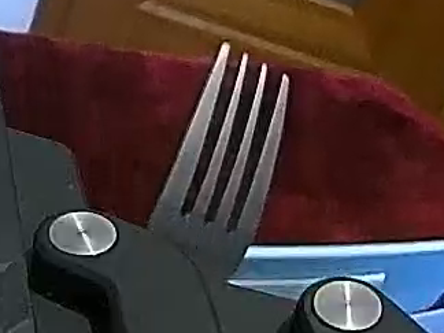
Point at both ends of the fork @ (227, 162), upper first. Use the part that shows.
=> (263, 51) and (187, 271)
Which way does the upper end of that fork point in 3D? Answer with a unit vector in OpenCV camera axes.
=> x=0.29, y=-0.91, z=0.28
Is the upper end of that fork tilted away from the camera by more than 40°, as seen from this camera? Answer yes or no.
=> No
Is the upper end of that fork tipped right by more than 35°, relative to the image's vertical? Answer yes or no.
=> No
